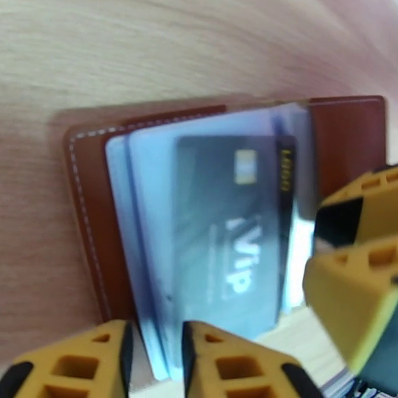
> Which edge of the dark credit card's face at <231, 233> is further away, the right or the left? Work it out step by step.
Normal (right, down, forward): (0.51, 0.15, -0.84)
Result: Right.
